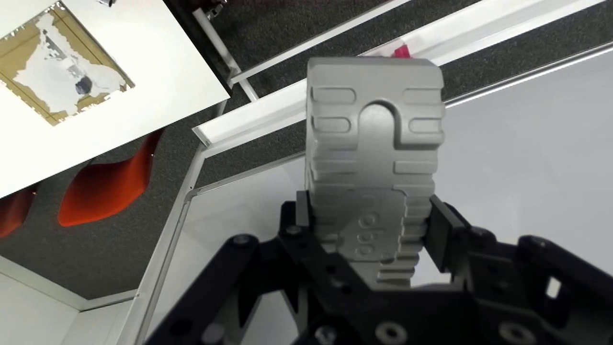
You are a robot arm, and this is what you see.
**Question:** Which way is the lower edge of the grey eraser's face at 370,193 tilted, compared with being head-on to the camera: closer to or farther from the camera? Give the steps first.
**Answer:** Normal (right, down, forward): (0.05, 0.34, -0.94)
Result: Farther.

